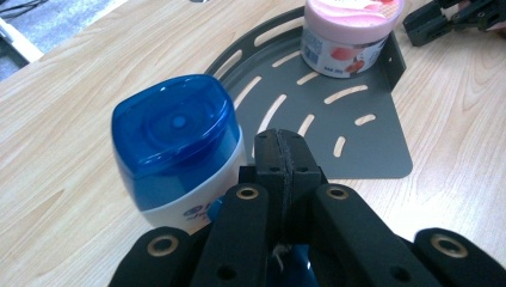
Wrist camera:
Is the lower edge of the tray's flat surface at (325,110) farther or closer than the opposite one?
Closer
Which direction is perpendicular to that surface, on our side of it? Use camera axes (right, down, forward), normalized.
(-0.05, -0.46, -0.88)
